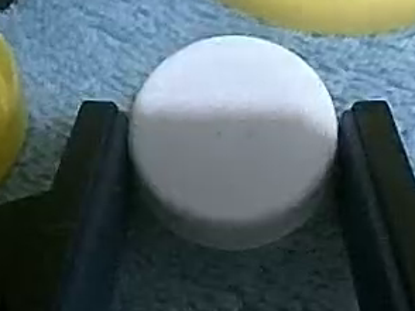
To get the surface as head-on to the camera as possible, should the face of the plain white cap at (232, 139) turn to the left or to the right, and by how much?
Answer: Turn it 1° right.
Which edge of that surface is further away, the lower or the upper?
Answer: Upper.
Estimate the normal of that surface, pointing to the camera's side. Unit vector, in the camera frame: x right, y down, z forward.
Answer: (-0.04, -0.31, -0.95)
